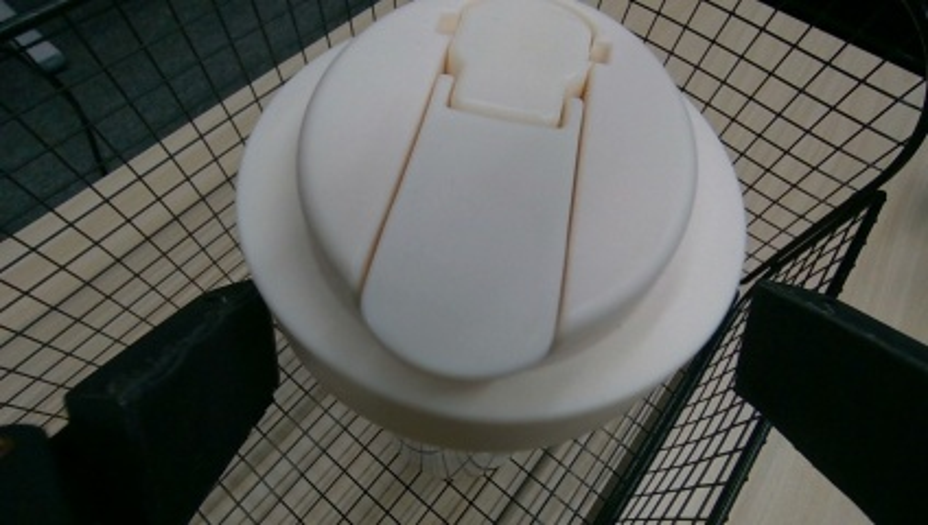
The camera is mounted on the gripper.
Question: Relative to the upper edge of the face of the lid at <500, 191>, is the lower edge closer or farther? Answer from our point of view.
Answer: closer

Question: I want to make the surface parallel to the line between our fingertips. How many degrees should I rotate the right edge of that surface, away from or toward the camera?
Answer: turn it 2 degrees toward the camera

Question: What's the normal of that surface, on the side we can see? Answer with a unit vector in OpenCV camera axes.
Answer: [0.04, -0.44, -0.90]

